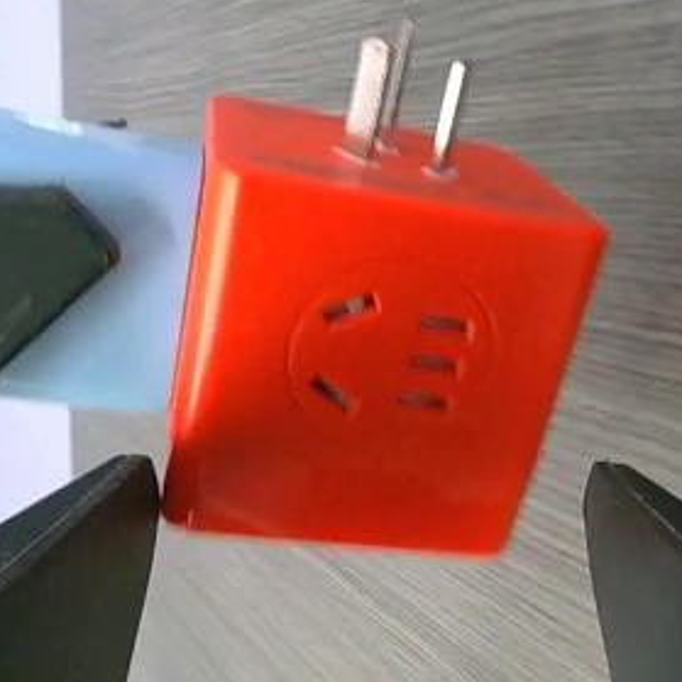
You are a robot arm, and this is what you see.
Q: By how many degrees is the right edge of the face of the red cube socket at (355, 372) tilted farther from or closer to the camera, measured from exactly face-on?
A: 7 degrees farther.
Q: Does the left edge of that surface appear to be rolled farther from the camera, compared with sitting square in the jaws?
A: No.
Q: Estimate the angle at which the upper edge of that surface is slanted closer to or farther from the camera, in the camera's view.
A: 24 degrees closer.
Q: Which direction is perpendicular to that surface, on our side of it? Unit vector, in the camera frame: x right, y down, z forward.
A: [0.10, 0.37, -0.93]
